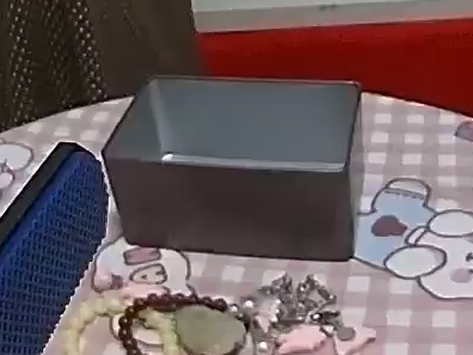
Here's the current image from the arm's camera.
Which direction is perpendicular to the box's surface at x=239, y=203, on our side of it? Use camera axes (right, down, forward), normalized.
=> x=-0.21, y=0.60, z=-0.77
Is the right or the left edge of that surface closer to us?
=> the right edge
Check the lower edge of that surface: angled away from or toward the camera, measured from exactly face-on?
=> away from the camera
